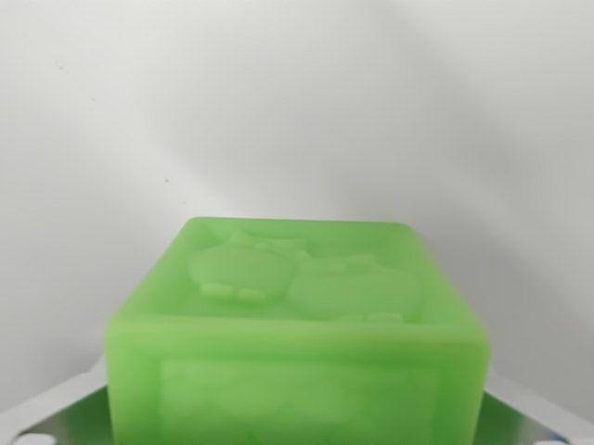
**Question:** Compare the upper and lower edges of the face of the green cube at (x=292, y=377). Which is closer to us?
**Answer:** Upper

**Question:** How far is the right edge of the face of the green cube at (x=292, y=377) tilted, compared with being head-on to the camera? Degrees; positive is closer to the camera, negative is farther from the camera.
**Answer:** 1

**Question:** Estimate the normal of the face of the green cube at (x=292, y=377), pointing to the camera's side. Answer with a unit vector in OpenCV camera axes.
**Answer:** [-0.01, 0.32, -0.95]

